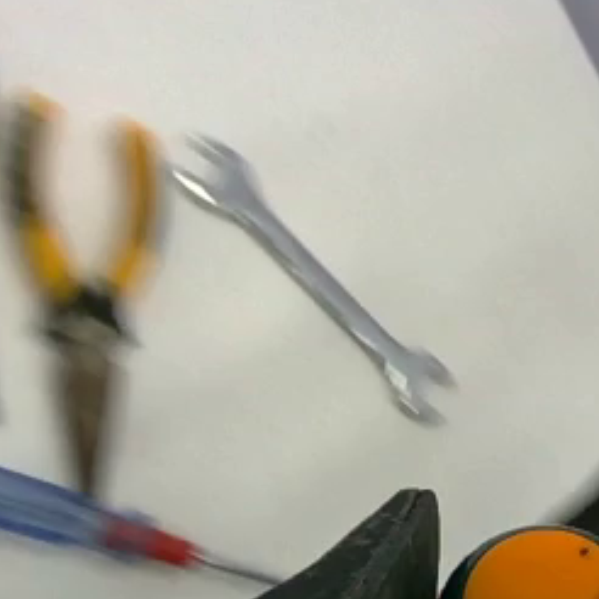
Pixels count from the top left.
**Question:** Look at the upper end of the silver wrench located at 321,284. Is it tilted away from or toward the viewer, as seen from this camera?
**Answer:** Toward.

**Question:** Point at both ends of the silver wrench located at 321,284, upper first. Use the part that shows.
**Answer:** 183,144 and 447,412

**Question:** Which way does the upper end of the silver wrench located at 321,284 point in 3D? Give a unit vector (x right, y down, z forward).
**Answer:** x=-0.69, y=-0.71, z=-0.15

